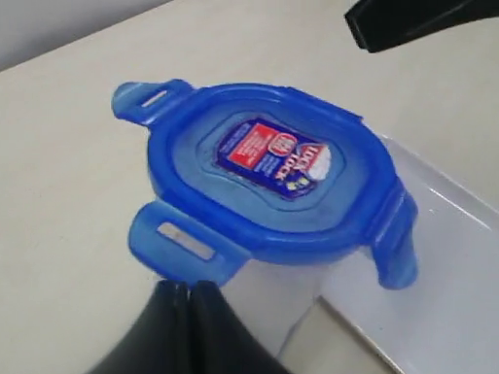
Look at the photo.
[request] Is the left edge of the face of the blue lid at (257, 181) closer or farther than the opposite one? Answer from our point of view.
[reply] closer
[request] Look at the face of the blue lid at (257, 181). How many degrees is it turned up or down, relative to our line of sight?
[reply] up by 46°
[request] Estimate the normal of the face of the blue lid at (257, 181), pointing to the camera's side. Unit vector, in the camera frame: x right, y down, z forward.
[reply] [0.15, -0.70, -0.70]
